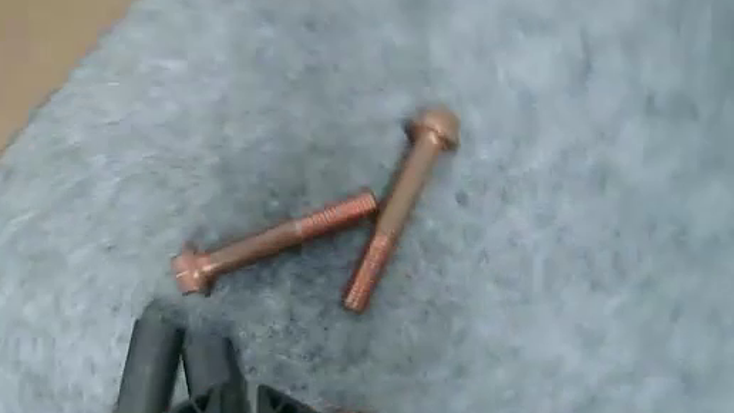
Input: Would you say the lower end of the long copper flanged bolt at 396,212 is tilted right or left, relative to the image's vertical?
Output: Left
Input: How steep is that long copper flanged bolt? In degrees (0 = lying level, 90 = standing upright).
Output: 3 degrees
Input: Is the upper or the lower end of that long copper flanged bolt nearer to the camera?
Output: The lower end
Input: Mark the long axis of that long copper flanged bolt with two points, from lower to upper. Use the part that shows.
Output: 350,310 and 444,107
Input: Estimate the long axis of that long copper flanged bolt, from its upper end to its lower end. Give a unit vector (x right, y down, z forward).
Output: (-0.41, 0.89, -0.22)
